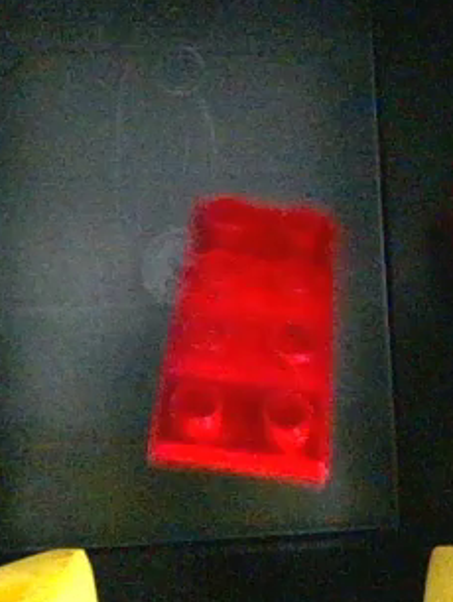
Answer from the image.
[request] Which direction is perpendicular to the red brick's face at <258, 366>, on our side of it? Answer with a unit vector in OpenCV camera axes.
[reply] (0.01, -0.20, -0.98)
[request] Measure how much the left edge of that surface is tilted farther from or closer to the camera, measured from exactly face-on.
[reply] 3° closer to the camera
